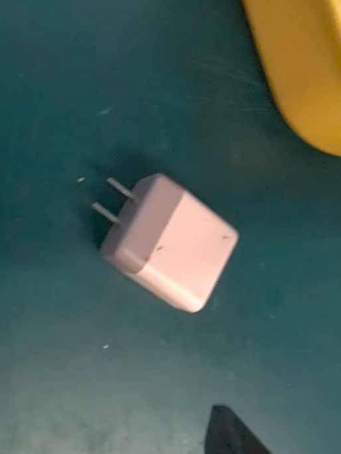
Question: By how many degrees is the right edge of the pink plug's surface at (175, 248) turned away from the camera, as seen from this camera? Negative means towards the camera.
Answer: 25

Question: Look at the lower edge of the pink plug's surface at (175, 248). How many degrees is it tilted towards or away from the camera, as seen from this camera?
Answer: 5° away

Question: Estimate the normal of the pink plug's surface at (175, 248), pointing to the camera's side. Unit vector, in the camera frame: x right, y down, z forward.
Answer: x=0.41, y=0.05, z=-0.91

